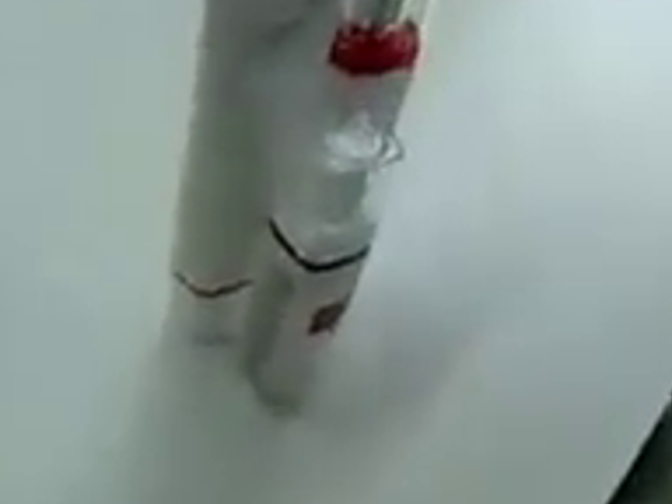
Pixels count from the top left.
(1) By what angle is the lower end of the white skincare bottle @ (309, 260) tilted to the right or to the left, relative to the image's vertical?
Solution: 16 degrees left.
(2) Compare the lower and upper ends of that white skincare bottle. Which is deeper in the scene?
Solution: Lower.
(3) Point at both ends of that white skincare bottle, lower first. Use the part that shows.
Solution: (266, 406) and (350, 112)
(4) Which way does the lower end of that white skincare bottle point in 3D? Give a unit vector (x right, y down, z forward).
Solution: x=-0.22, y=0.75, z=0.62
